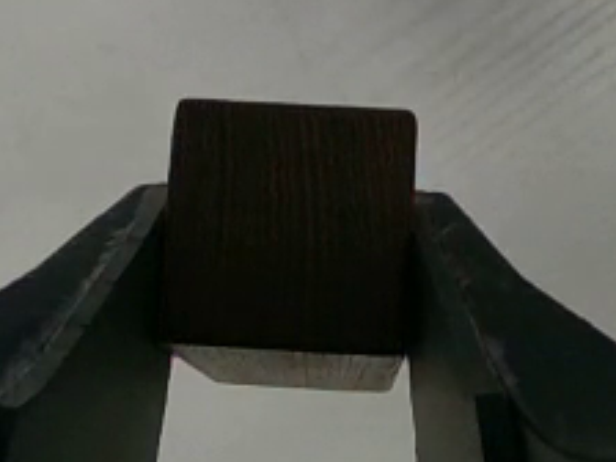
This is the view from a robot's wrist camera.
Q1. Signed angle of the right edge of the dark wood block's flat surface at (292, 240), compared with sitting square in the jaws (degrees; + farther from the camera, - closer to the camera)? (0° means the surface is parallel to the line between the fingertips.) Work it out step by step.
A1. Normal (right, down, forward): [-0.05, 0.01, -1.00]
Line between the fingertips: [1.00, 0.01, -0.03]
Result: -2

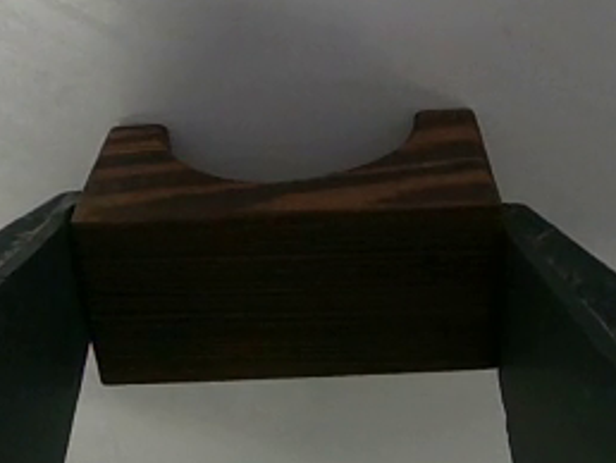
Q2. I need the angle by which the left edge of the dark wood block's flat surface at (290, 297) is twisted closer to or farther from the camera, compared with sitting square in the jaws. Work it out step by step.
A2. Normal (right, down, forward): [-0.01, 0.53, -0.85]
Line between the fingertips: [1.00, 0.01, -0.03]
Result: 1° closer

